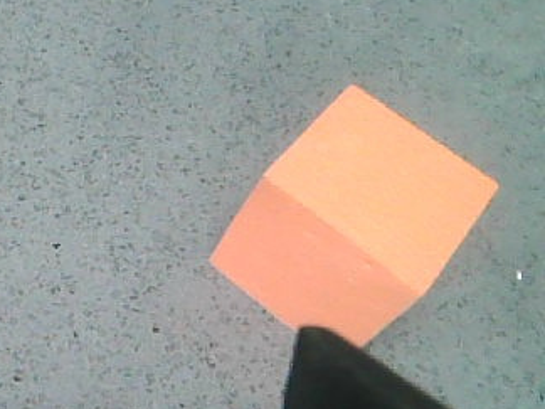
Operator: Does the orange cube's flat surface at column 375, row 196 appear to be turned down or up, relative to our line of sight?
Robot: Up
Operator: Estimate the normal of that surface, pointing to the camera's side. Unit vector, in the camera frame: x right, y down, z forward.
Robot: (0.36, -0.52, -0.77)
